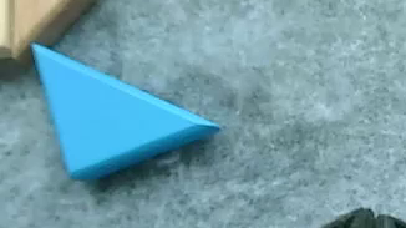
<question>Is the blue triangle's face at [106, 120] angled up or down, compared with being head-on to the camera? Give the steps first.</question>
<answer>Normal (right, down, forward): x=-0.33, y=-0.19, z=-0.92
Result: up</answer>
